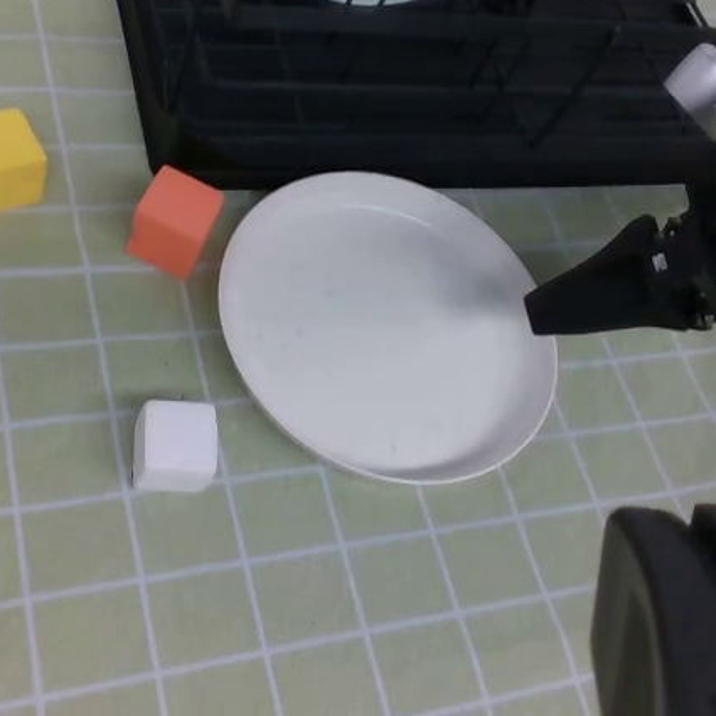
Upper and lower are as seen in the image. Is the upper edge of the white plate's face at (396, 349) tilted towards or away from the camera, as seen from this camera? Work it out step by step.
Normal (right, down, forward): x=0.32, y=-0.52, z=-0.79
Result: away
